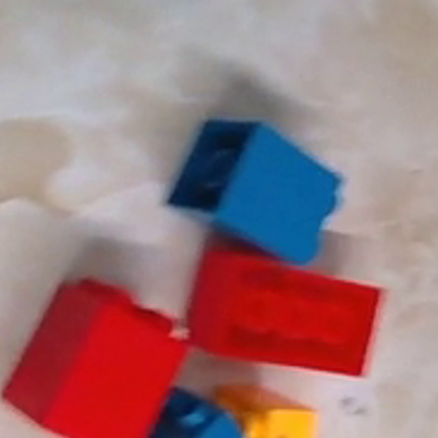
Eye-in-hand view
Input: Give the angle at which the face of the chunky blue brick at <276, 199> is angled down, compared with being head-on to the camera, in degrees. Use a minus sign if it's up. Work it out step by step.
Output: Normal (right, down, forward): [0.54, 0.11, -0.83]
Result: 7
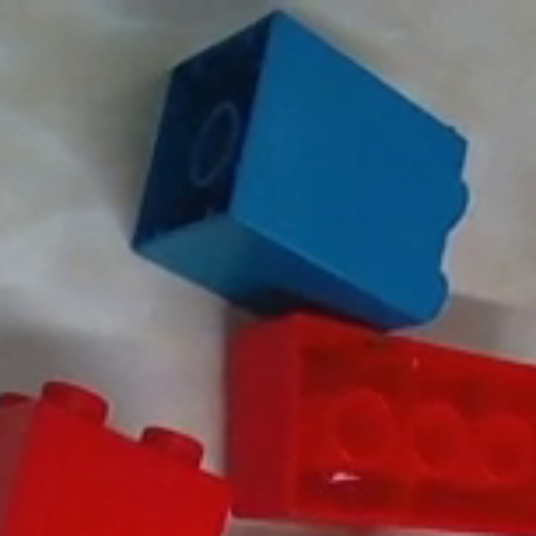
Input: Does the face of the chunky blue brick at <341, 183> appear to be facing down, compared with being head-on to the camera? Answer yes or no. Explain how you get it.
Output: Normal (right, down, forward): [0.53, -0.15, -0.83]
Result: No
